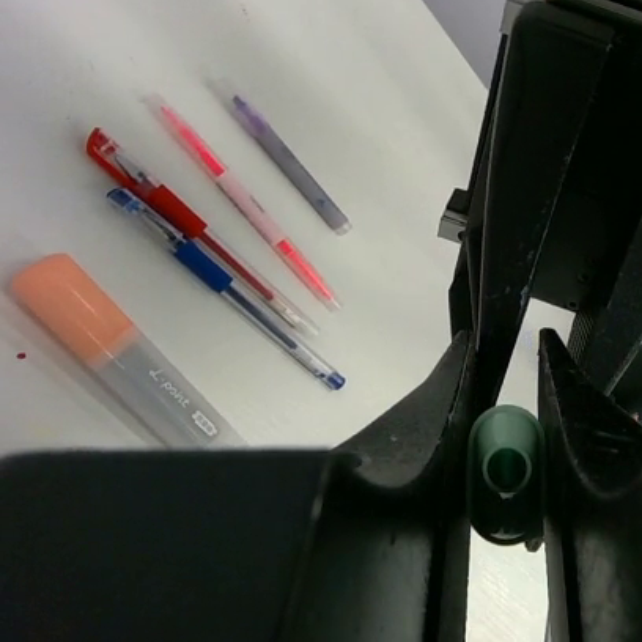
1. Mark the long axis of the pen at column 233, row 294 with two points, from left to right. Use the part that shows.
column 115, row 187 and column 339, row 389
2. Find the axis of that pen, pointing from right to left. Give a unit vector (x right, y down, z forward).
x=-0.67, y=-0.66, z=-0.33
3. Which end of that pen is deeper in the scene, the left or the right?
Right.
